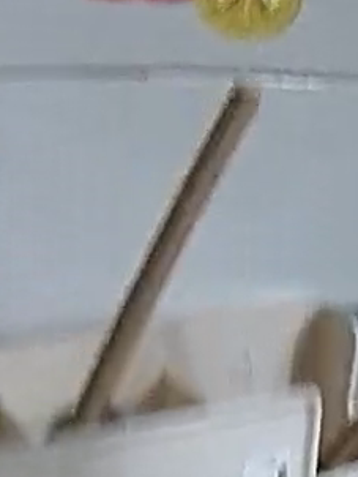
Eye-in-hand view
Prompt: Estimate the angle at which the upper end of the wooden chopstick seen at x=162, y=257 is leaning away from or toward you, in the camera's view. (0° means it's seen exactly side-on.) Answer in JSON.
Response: {"direction": "toward", "degrees": 12}

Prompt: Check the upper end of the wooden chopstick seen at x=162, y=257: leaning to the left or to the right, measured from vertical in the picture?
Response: right

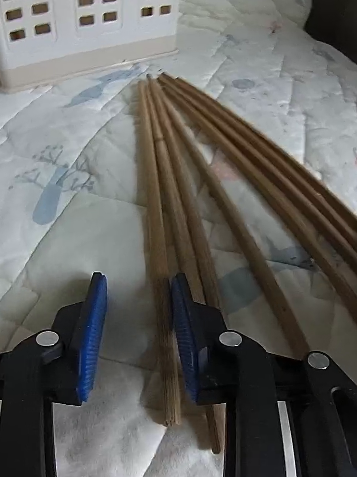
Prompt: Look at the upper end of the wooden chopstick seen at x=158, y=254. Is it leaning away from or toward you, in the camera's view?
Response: away

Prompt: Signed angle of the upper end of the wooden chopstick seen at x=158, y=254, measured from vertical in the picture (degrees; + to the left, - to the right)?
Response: 5

